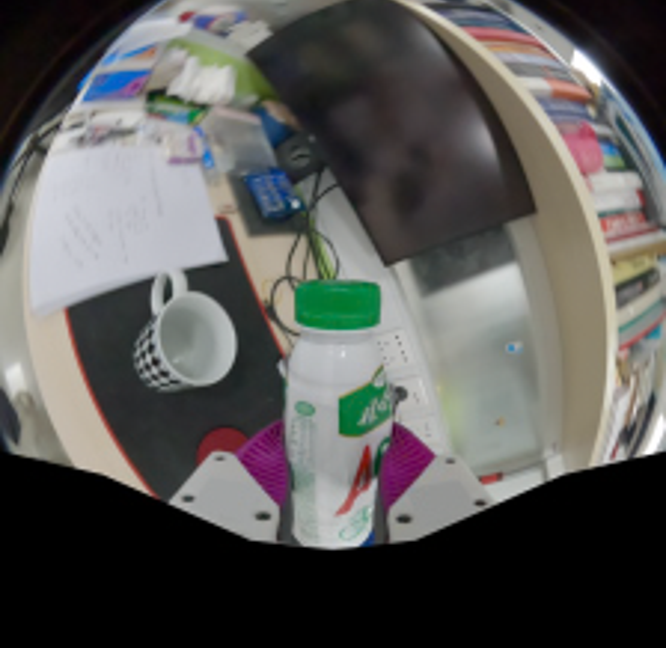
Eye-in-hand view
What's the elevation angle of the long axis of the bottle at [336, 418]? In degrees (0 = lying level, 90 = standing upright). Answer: 19 degrees
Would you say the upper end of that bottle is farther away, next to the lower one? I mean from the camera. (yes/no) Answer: no
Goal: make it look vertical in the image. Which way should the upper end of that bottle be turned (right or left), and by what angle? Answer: turn it left by 1 degree
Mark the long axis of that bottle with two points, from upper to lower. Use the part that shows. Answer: [337, 280] and [334, 548]
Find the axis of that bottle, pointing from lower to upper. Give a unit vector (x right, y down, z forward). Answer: (0.00, -1.00, -0.10)
